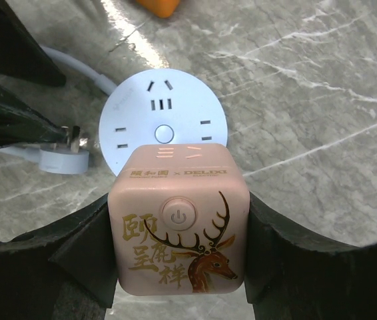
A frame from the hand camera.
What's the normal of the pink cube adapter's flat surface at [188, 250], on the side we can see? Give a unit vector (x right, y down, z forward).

[0.01, 0.24, -0.97]

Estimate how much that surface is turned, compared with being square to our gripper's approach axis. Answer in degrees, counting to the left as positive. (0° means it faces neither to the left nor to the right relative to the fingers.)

-2

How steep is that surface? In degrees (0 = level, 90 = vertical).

7 degrees

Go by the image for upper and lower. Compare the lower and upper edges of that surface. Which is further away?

The lower edge

